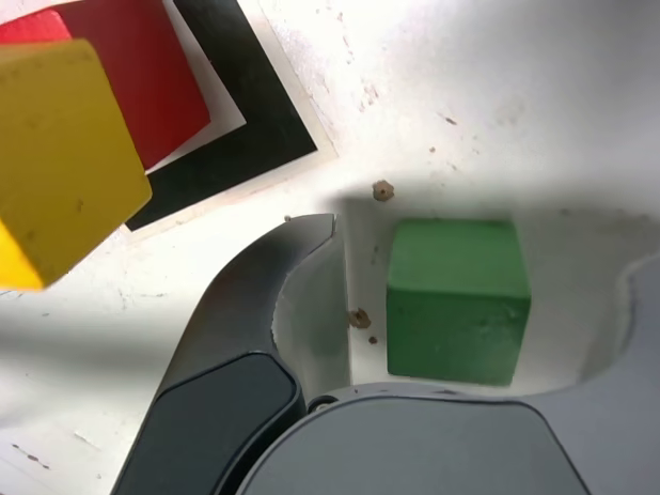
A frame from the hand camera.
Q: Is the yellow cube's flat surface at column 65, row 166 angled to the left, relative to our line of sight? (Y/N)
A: N
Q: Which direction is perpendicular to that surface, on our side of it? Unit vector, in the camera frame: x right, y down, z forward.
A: x=0.97, y=0.02, z=-0.26
